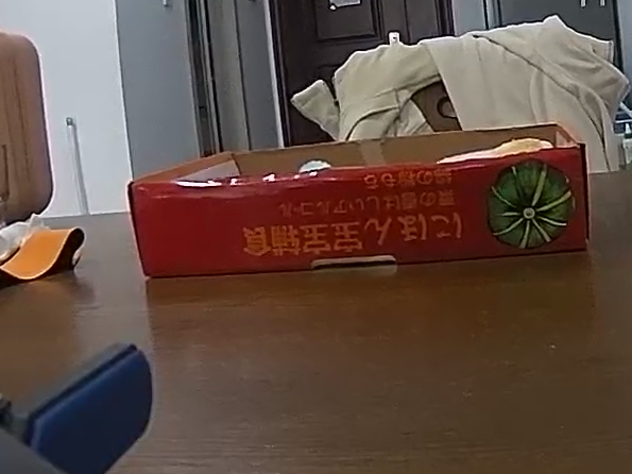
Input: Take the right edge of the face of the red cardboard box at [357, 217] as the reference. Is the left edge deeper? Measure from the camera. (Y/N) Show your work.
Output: Normal (right, down, forward): (-0.22, 0.26, -0.94)
Result: Y
